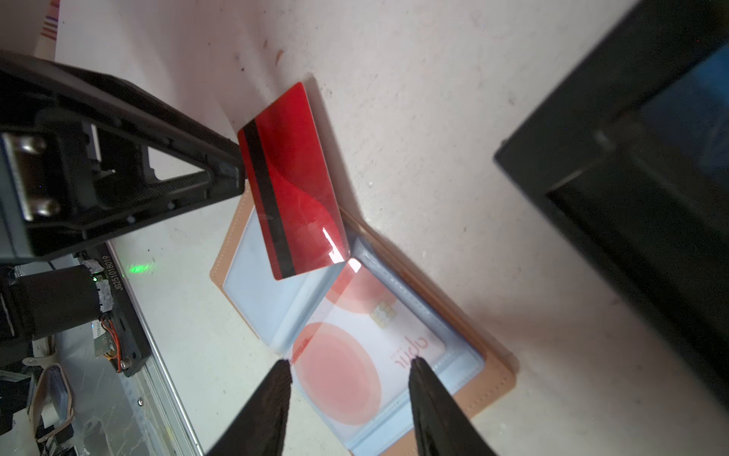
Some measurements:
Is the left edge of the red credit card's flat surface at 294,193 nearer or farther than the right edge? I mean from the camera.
Farther

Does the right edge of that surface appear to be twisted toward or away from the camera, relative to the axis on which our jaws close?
Toward the camera

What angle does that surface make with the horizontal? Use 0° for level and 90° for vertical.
3 deg

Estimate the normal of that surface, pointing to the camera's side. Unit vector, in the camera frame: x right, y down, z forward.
(-0.43, 0.09, -0.90)

